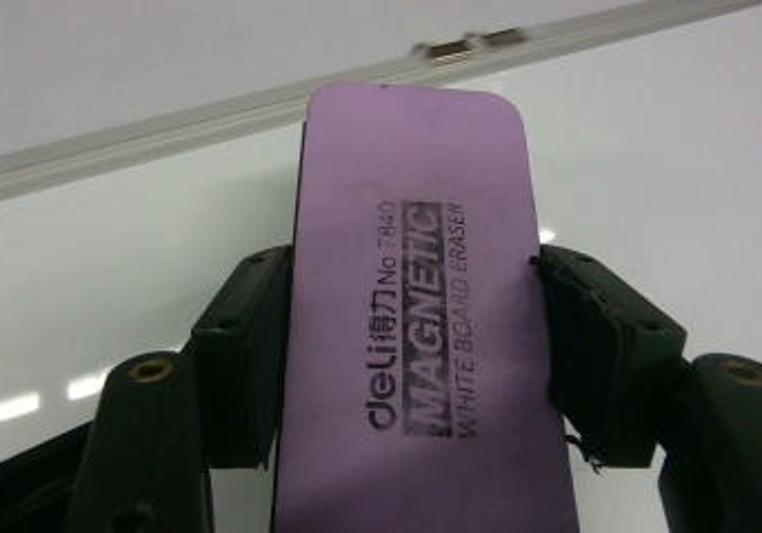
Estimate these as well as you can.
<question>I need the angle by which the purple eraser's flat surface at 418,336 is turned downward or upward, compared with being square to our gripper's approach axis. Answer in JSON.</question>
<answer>{"direction": "up", "degrees": 42}</answer>
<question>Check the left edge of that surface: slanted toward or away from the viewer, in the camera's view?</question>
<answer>Toward</answer>
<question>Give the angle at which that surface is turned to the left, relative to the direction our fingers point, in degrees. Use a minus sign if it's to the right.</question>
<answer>-7</answer>
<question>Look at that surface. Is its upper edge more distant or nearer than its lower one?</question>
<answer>More distant</answer>
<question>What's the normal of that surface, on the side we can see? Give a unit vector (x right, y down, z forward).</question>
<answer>(0.12, -0.41, -0.91)</answer>
